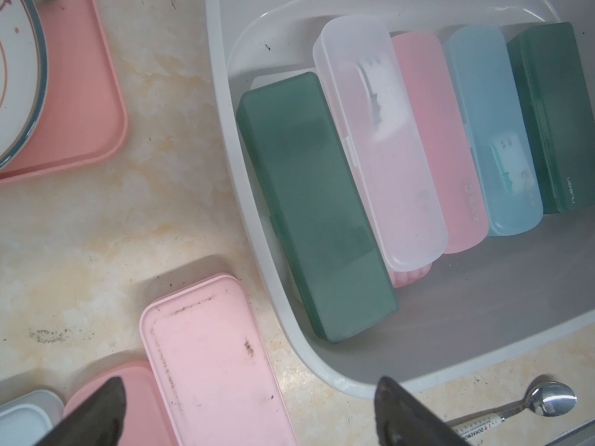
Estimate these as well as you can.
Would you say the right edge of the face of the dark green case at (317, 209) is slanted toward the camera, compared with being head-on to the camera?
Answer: no
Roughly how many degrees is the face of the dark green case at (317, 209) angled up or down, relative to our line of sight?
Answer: up by 8 deg
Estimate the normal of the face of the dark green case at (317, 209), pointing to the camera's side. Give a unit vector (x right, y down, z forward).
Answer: [0.34, -0.09, -0.94]
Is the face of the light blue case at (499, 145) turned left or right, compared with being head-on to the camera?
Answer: right
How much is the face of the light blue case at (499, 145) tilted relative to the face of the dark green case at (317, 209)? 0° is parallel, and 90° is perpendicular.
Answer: 4 deg
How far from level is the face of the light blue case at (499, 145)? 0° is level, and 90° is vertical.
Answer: 4 deg
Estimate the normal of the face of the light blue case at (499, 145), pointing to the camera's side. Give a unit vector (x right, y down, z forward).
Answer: [0.35, -0.02, -0.94]
